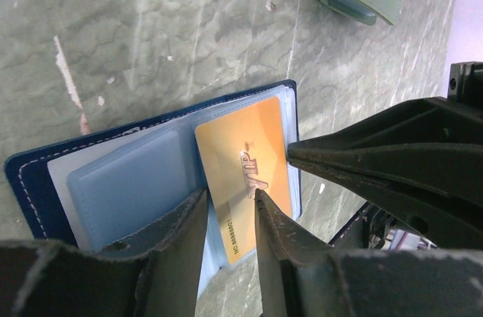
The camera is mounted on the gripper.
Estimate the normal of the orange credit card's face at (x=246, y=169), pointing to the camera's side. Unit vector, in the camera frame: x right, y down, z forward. (0.61, 0.23, -0.76)
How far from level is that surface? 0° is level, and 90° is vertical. 7°
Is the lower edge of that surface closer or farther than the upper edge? farther
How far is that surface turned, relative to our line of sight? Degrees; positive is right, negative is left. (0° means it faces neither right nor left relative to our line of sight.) 40
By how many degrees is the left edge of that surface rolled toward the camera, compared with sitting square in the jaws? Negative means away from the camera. 38
